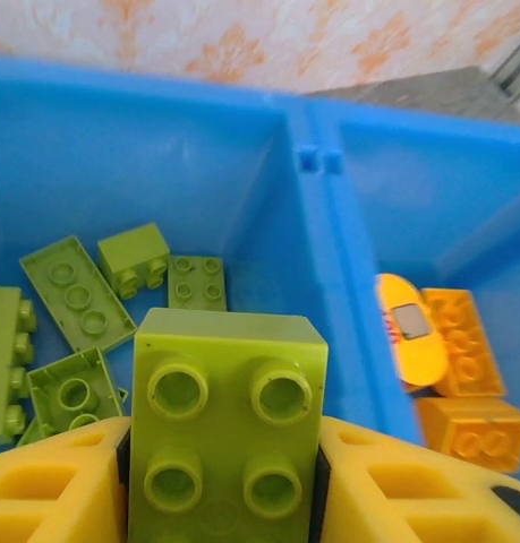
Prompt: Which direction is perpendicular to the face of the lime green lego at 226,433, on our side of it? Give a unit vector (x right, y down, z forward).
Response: x=0.11, y=0.14, z=-0.98

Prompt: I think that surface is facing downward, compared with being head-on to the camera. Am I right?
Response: yes

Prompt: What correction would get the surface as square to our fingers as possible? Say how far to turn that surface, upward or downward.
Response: turn it 18 degrees downward

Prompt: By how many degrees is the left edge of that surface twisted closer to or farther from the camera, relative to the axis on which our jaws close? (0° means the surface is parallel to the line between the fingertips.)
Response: 2 degrees closer to the camera

